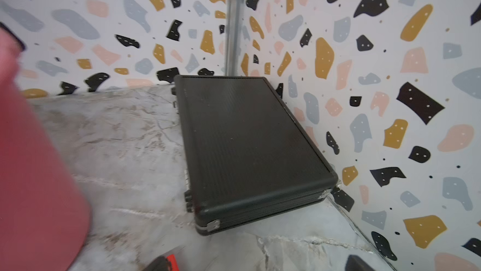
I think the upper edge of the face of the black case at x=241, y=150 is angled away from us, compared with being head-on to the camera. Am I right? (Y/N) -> Y
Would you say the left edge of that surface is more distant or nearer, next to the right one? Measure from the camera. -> nearer
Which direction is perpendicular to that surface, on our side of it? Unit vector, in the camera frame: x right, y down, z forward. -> [0.13, -0.75, -0.65]
